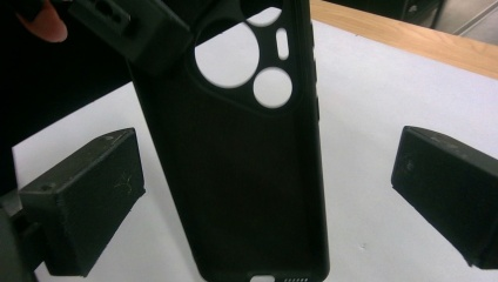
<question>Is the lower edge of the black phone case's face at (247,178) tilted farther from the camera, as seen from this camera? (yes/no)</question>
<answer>Yes.</answer>
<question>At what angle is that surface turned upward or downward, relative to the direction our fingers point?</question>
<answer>6° down.</answer>
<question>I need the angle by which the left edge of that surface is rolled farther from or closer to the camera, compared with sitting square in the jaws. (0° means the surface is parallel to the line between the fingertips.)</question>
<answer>6° farther.</answer>
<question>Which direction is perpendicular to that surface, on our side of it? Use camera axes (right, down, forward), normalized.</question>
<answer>[-0.09, 0.40, -0.91]</answer>
